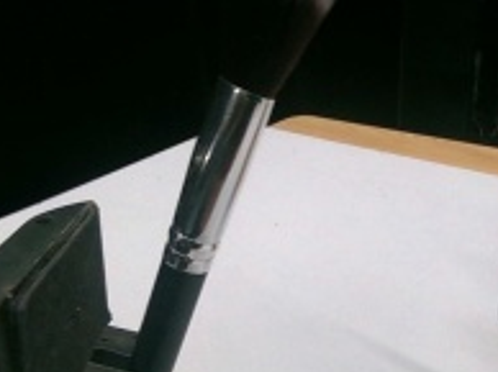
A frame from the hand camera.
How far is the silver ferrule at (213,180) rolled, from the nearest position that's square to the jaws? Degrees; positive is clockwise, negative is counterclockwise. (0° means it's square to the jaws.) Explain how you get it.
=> Ends: lower (182,270); upper (245,88)
Axis, upper to lower (right, down, forward): (-0.33, 0.91, 0.26)
Fingers: (0.01, -0.24, 0.97)
Result: 20
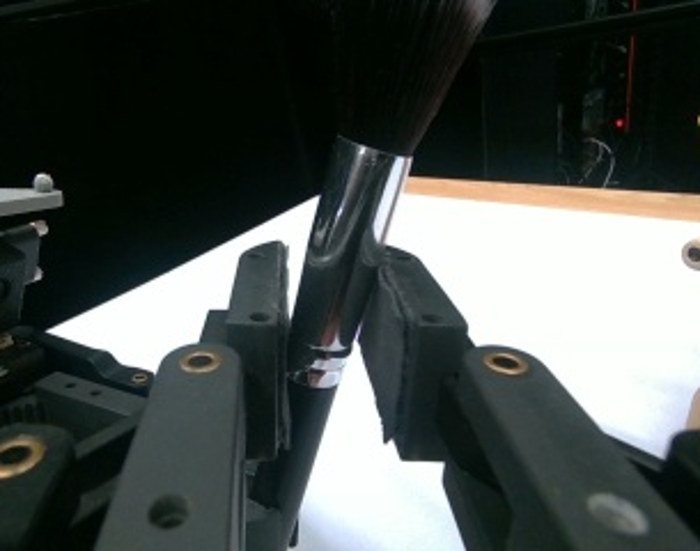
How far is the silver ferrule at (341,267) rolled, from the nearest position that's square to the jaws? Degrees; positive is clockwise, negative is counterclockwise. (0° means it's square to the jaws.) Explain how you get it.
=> Ends: lower (307,385); upper (375,146)
Axis, upper to lower (right, down, forward): (-0.27, 0.91, 0.30)
Fingers: (-0.13, -0.31, 0.94)
Result: 13
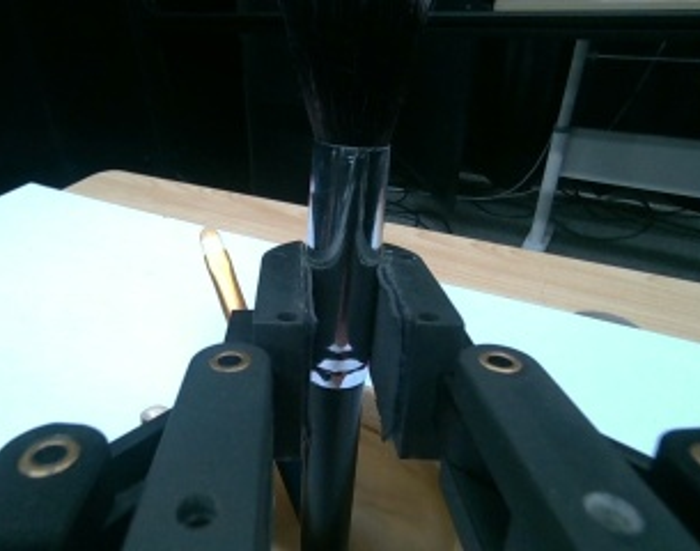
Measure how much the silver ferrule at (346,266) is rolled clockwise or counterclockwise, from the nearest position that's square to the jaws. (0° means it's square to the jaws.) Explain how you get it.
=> Ends: lower (342,388); upper (350,144)
Axis, upper to lower (right, down, forward): (-0.03, 0.95, 0.31)
Fingers: (-0.10, -0.31, 0.95)
Result: 0°.
